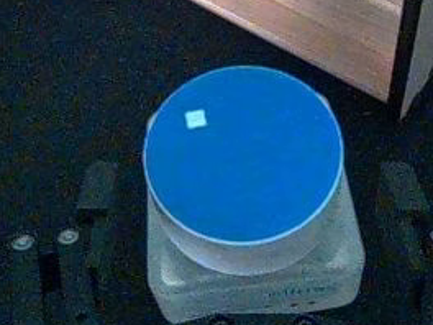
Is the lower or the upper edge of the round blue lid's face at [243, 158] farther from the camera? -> The upper edge
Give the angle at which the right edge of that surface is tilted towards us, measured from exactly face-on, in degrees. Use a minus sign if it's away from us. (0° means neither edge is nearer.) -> 3
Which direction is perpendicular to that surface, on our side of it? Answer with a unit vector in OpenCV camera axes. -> (-0.08, -0.45, -0.89)
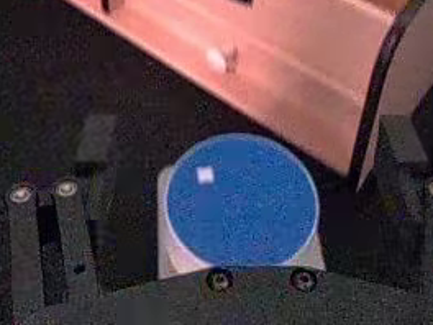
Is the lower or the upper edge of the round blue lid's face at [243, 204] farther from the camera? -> The upper edge
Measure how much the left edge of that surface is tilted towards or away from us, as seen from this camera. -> 4° towards us
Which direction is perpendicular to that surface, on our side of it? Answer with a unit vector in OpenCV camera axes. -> (0.04, -0.54, -0.84)
